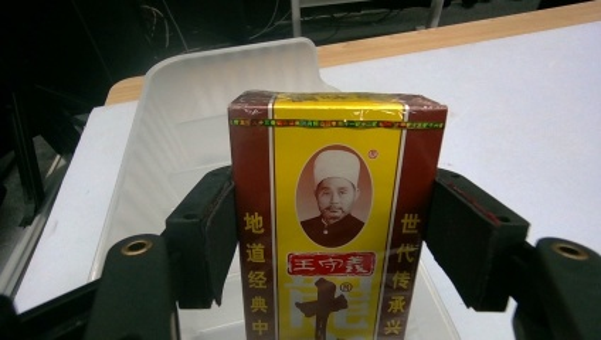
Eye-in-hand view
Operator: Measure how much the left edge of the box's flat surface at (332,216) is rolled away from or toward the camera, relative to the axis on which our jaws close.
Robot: 1 degree toward
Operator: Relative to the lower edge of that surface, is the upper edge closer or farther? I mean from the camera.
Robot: Closer
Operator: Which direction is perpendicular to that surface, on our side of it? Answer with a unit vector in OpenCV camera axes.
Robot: x=0.01, y=0.30, z=-0.95
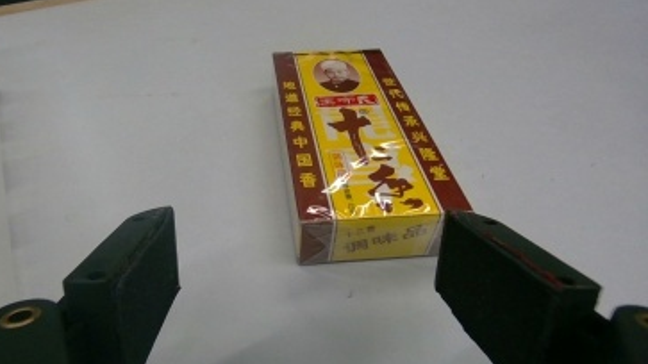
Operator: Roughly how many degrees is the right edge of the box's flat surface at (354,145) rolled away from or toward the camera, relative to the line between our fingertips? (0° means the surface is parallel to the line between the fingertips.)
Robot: 0 degrees
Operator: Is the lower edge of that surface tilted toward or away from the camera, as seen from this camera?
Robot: Toward
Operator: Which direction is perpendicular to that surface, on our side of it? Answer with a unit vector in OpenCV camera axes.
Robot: x=0.10, y=-0.73, z=-0.68
